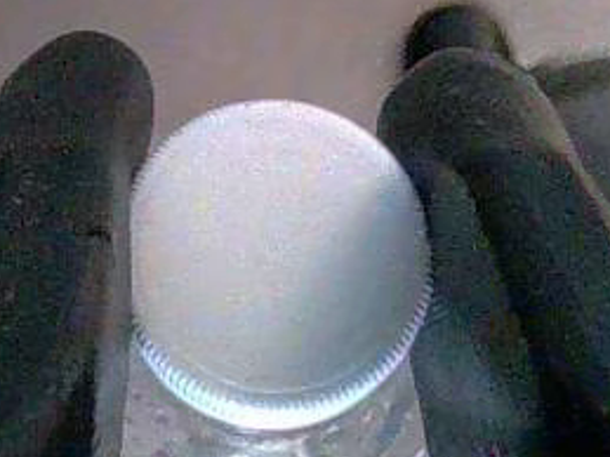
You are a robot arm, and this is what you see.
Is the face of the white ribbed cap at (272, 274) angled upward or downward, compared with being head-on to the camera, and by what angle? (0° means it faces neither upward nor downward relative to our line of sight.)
6° downward.
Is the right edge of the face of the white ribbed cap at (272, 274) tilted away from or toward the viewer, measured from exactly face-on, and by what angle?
4° away from the viewer.
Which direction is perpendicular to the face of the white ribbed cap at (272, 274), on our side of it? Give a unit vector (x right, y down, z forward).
(0.10, 0.05, -0.99)
